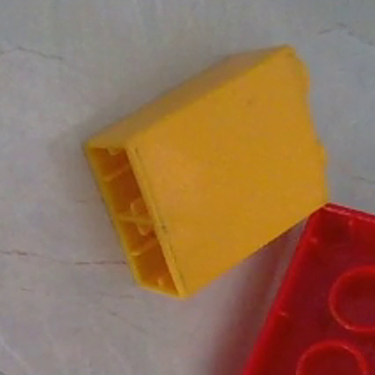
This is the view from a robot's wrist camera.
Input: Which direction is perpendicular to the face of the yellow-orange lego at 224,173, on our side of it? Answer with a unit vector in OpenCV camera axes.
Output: [0.60, 0.05, -0.80]
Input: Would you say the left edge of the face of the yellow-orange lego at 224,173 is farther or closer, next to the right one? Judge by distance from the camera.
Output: closer
